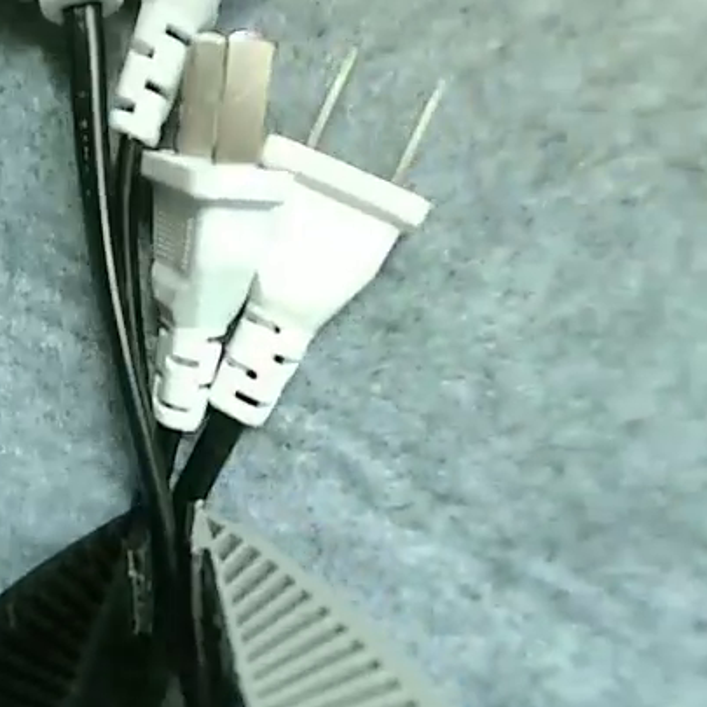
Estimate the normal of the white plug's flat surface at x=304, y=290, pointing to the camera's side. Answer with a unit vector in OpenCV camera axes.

(-0.04, 0.21, -0.98)

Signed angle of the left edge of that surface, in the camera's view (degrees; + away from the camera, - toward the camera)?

5

